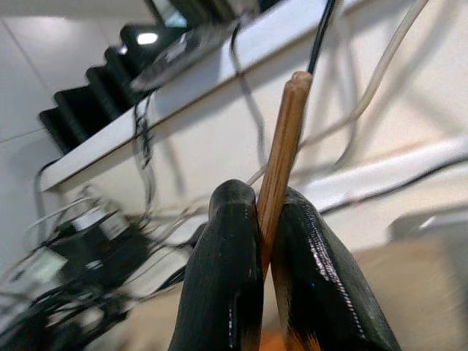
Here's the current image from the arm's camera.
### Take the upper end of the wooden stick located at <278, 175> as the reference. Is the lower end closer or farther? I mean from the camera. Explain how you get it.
Ends: lower <256, 277>; upper <300, 71>
Axis, upper to lower (right, down, forward): (-0.15, 0.94, 0.32)
Result: farther

